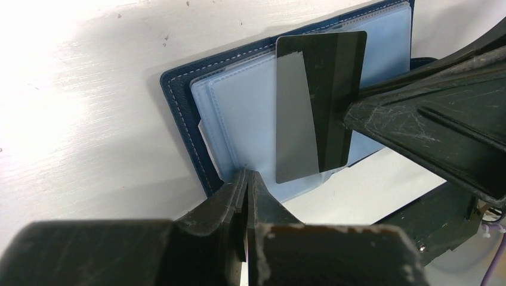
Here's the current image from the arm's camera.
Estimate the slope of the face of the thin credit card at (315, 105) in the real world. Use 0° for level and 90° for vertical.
4 degrees
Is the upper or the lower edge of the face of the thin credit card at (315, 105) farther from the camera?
lower
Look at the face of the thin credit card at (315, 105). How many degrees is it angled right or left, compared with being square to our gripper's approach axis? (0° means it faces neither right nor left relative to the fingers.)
right by 24 degrees
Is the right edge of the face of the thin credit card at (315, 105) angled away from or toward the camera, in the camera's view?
away
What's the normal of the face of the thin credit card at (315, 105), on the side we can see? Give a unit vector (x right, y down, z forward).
[0.35, 0.39, -0.85]
